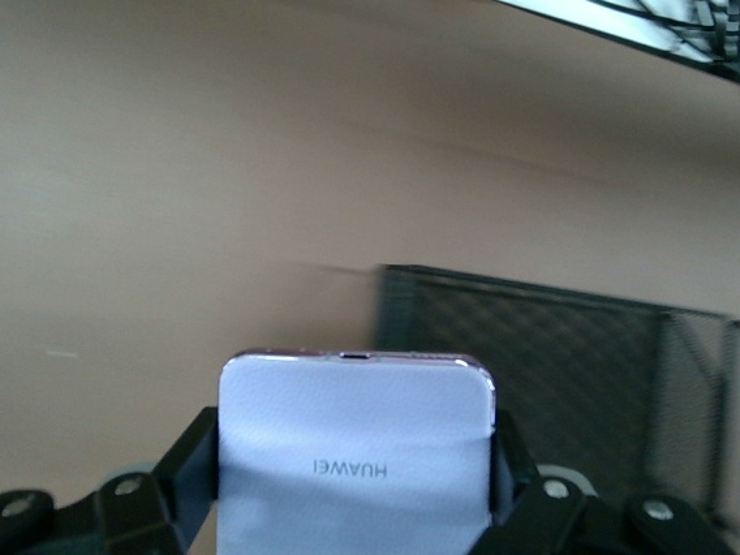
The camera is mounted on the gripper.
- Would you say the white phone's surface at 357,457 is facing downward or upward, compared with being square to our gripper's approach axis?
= Up
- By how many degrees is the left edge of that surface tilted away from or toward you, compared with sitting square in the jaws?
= 4° away
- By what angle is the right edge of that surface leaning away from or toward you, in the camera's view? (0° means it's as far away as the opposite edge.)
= 8° toward
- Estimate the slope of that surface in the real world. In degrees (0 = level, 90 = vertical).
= 18°
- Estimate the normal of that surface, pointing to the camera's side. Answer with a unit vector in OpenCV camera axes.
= (-0.11, -0.01, -0.99)
